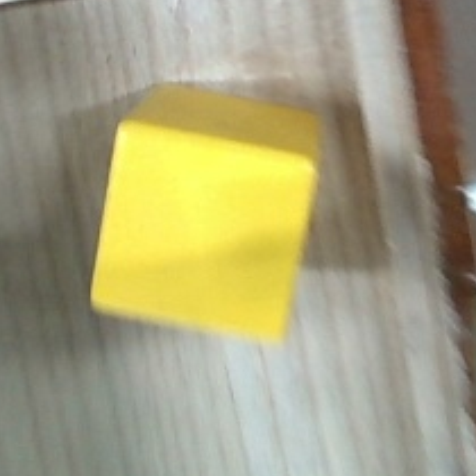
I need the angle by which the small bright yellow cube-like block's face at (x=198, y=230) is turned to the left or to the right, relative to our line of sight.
Left by 13 deg
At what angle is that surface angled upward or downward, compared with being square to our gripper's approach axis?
Down by 3 deg
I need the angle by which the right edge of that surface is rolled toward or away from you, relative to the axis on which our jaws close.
Toward by 8 deg
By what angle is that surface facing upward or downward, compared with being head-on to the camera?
Down by 25 deg
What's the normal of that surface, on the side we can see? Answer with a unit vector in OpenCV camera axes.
(-0.17, 0.42, -0.89)
